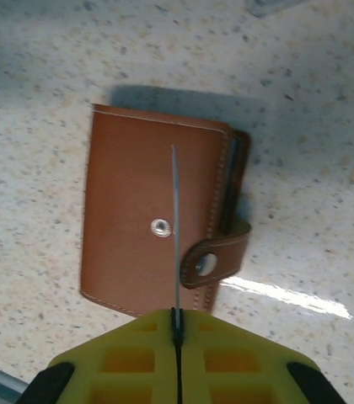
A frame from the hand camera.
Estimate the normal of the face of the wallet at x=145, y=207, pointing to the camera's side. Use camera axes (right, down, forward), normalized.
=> [-0.37, 0.20, -0.91]
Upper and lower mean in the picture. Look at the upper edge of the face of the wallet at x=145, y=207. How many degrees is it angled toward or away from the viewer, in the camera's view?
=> Toward by 14°
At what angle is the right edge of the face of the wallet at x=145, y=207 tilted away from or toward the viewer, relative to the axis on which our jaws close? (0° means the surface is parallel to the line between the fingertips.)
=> Toward by 22°
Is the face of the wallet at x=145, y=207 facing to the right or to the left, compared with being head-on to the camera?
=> Left
